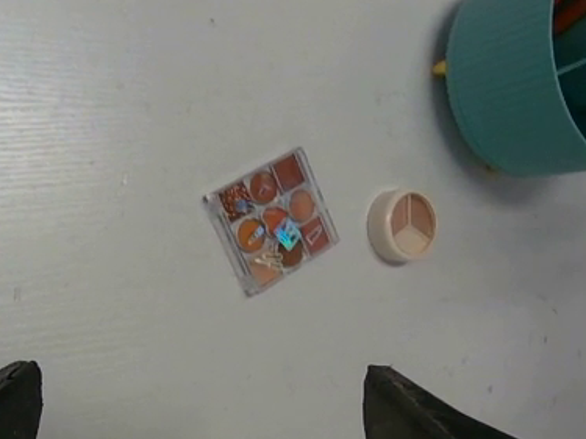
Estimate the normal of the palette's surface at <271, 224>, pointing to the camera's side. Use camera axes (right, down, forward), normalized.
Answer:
(0.58, -0.06, -0.81)
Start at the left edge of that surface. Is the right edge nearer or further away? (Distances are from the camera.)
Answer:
further away
